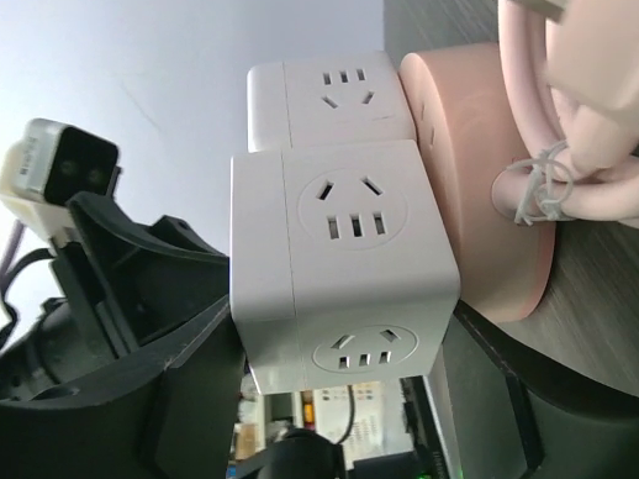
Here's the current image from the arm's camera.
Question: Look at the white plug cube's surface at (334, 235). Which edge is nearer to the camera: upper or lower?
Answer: lower

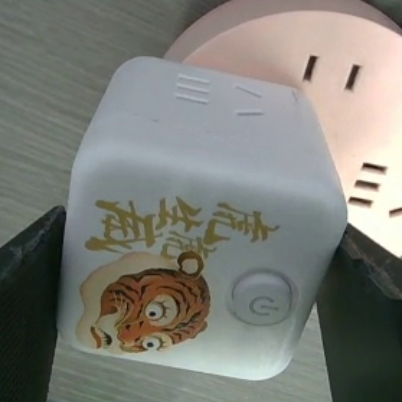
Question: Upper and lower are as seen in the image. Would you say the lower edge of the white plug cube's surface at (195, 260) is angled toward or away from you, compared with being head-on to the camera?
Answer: away

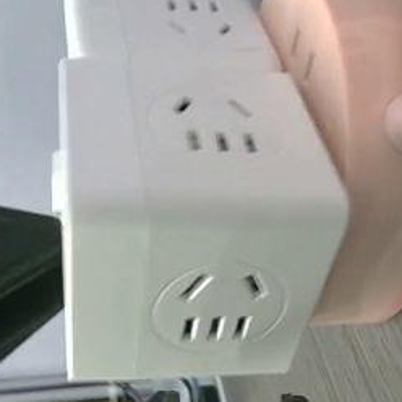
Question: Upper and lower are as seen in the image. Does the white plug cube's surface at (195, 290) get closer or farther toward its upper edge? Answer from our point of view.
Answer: closer

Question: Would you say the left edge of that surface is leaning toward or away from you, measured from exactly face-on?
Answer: toward

